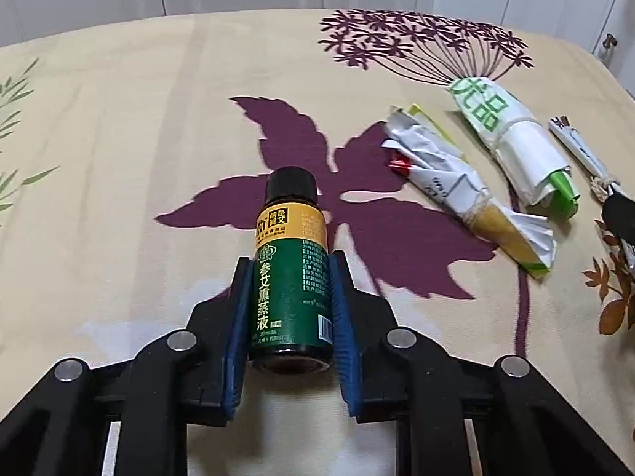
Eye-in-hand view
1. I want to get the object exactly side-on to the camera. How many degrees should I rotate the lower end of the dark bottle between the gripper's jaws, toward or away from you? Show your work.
Ends: lower (294, 374); upper (290, 166)
Axis, upper to lower (right, down, forward): x=0.06, y=0.79, z=-0.60
Result: Turn it away from me by 35°
